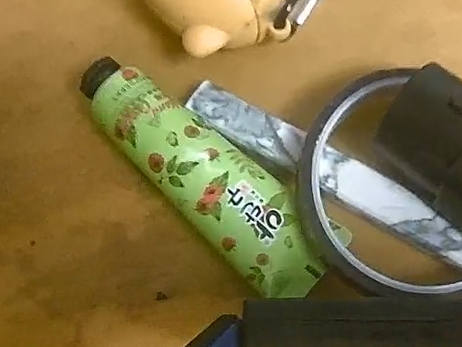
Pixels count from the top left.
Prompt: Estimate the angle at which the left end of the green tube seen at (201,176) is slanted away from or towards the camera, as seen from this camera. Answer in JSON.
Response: {"direction": "away", "degrees": 15}

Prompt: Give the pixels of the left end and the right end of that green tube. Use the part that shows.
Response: (92,65) and (314,284)

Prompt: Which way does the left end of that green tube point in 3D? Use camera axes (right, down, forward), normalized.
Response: x=-0.71, y=-0.68, z=0.21

